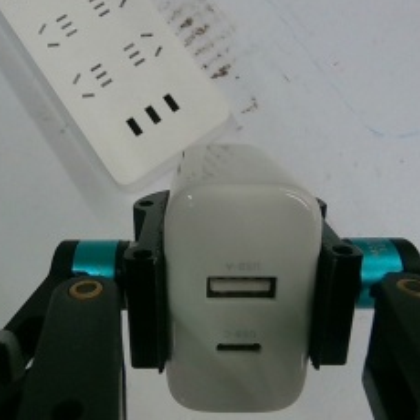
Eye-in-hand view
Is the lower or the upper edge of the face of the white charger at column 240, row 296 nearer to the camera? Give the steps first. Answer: Normal (right, down, forward): x=0.06, y=0.31, z=-0.95
Result: Upper.
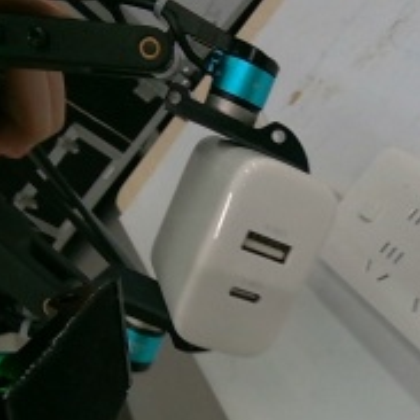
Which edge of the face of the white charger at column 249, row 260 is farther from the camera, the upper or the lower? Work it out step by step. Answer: Normal (right, down, forward): x=0.14, y=0.26, z=-0.96
Result: Lower.
